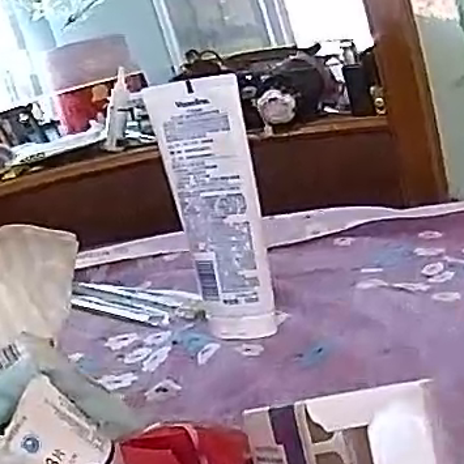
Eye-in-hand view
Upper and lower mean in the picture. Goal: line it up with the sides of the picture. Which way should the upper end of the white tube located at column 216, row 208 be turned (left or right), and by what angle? Turn it right by 13°.
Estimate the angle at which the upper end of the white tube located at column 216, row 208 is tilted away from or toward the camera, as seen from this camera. Toward by 3°.
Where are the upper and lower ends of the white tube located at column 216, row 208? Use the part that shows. column 183, row 78 and column 245, row 342
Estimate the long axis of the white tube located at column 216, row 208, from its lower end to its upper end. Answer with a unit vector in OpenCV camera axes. (-0.18, -0.98, -0.08)
